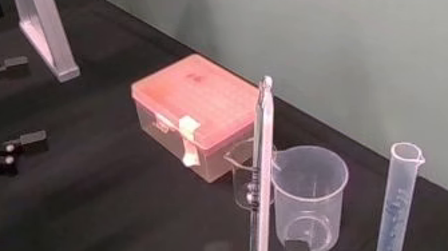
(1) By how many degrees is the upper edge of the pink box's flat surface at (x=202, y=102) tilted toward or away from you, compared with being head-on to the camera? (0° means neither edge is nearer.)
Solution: Away from me by 52°.
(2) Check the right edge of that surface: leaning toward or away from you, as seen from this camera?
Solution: Toward me.
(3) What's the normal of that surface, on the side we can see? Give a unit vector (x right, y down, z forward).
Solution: x=-0.08, y=-0.75, z=-0.65
